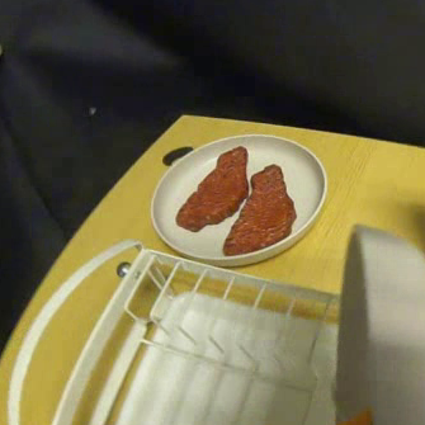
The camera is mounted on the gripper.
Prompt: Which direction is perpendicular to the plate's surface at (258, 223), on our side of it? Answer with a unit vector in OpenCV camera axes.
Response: (-0.26, -0.65, -0.71)

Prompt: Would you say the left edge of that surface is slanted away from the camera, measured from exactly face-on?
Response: yep

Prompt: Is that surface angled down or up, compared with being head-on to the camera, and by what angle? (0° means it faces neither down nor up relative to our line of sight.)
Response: 39 degrees up

